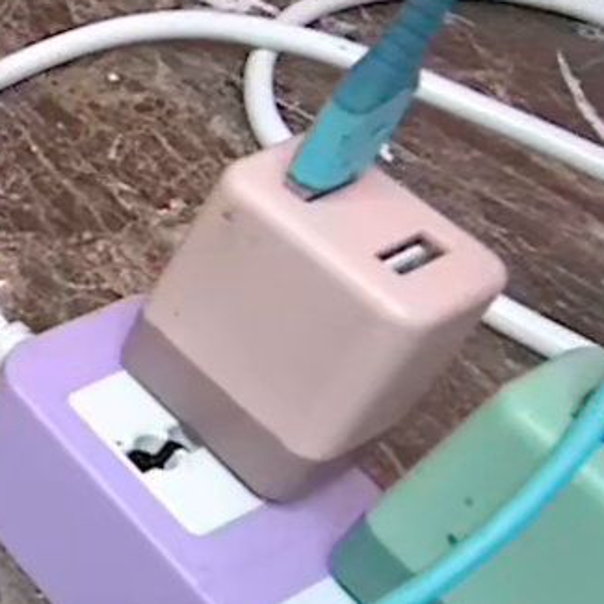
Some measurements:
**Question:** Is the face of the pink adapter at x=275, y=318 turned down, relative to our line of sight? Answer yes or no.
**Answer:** Yes.

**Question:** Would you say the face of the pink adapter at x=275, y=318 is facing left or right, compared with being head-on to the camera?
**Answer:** Left.

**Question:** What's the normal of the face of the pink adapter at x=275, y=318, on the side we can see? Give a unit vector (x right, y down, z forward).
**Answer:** (-0.52, 0.33, -0.79)

